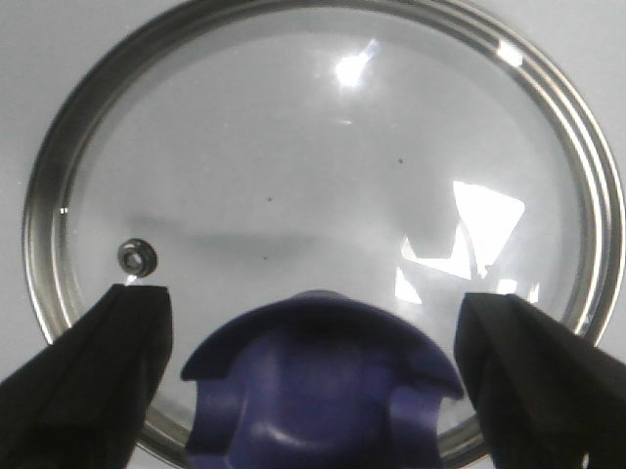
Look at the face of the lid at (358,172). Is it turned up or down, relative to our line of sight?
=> down
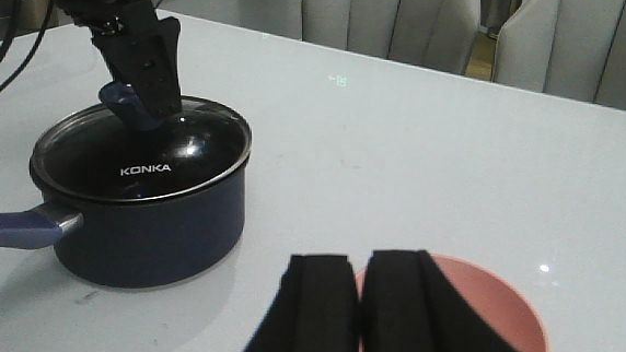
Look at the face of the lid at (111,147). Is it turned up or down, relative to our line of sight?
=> up
